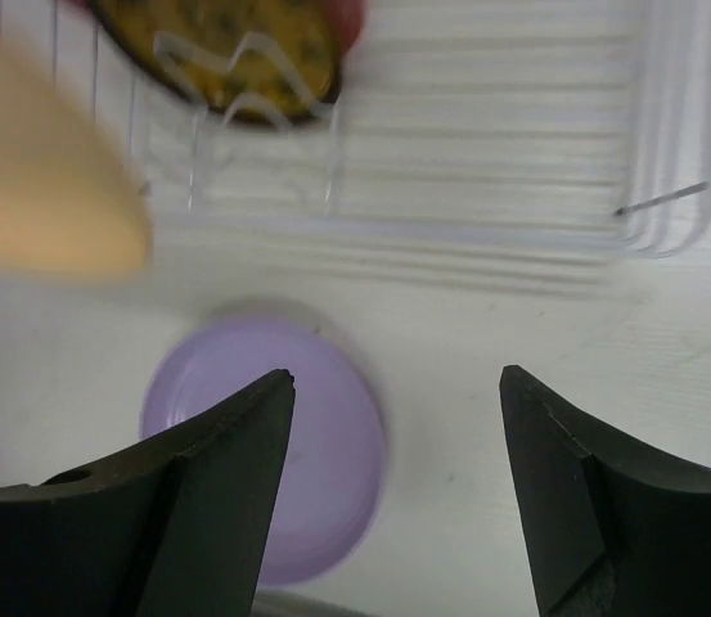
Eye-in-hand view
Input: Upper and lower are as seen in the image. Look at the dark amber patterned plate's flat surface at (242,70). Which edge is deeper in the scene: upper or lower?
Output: lower
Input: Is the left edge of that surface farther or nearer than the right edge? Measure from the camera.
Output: farther
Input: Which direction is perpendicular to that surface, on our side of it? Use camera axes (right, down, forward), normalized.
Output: [-0.25, 0.86, -0.44]
